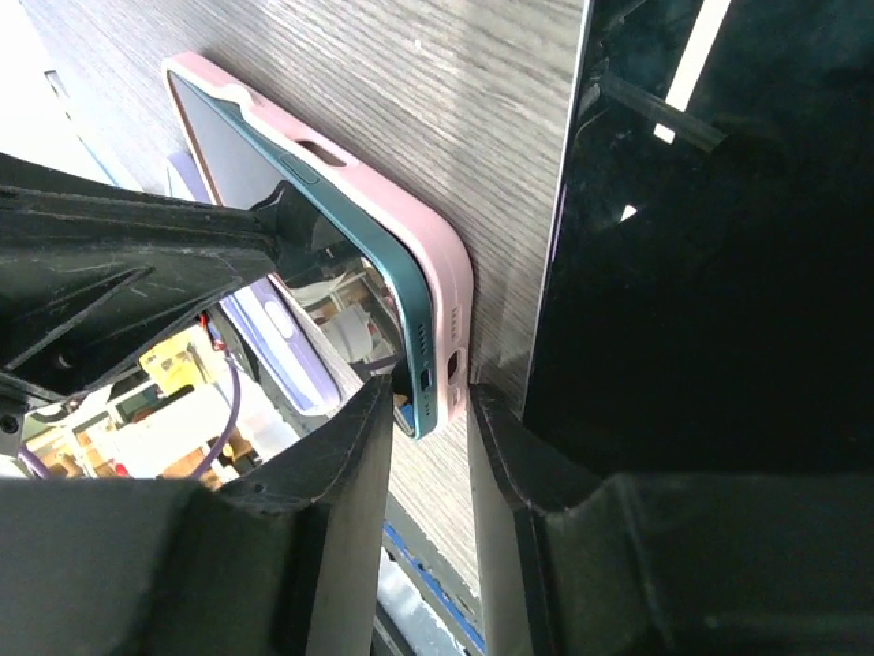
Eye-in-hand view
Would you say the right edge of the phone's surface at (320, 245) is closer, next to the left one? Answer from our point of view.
yes
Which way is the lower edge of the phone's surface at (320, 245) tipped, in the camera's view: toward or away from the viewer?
away
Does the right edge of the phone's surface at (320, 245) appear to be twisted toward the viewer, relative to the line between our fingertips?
yes
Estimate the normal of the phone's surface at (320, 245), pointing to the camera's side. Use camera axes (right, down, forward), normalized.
(-0.78, 0.47, -0.40)
